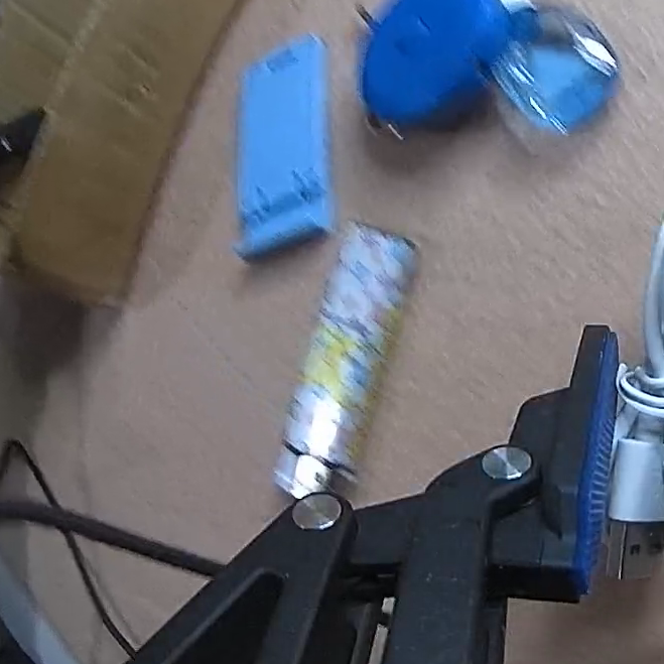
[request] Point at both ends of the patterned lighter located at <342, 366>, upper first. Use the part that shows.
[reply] <387, 229> and <307, 503>
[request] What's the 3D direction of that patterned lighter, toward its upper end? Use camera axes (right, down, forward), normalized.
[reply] x=0.32, y=-0.94, z=-0.11
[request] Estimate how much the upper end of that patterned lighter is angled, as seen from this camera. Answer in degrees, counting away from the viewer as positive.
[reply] -9
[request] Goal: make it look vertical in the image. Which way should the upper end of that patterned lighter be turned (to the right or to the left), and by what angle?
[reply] turn it 16 degrees to the left
